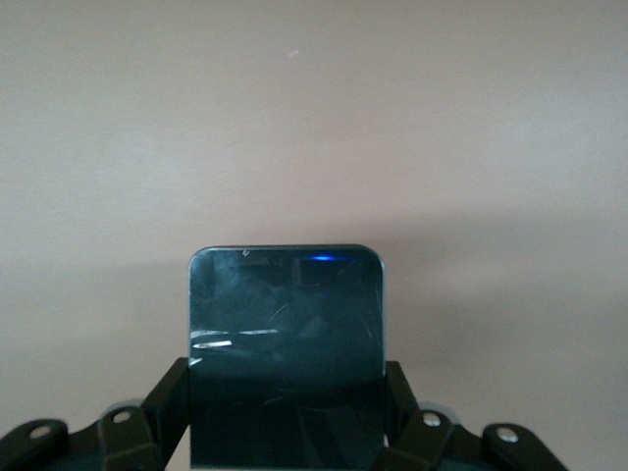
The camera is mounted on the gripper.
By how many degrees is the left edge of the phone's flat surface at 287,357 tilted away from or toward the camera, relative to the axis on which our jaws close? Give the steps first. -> Normal (right, down, forward): x=-0.07, y=-0.09, z=-0.99
Line between the fingertips: x=1.00, y=-0.01, z=0.00
Result: Away by 4°.
